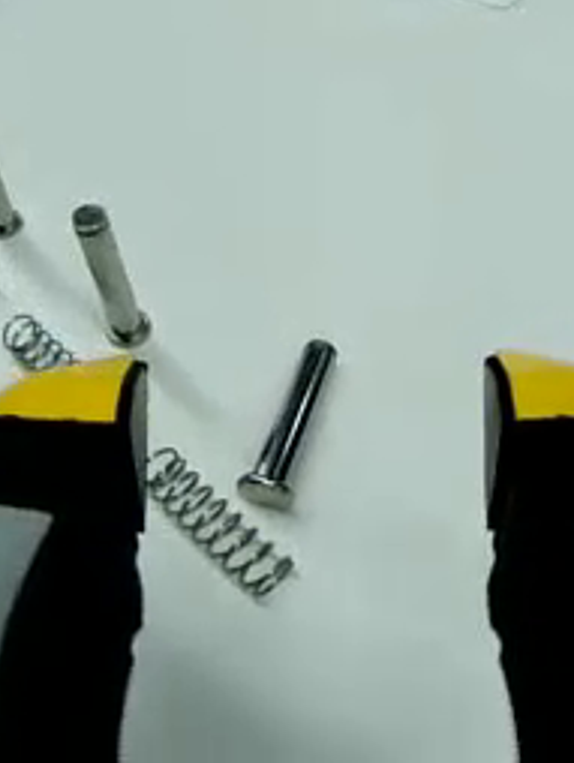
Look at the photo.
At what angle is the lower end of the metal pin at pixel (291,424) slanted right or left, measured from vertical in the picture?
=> 22 degrees left
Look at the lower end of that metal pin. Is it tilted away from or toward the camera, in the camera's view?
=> Toward
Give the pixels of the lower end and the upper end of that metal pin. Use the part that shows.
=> (258,505) and (324,341)
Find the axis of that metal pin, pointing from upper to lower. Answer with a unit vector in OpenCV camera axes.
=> [-0.32, 0.78, -0.53]
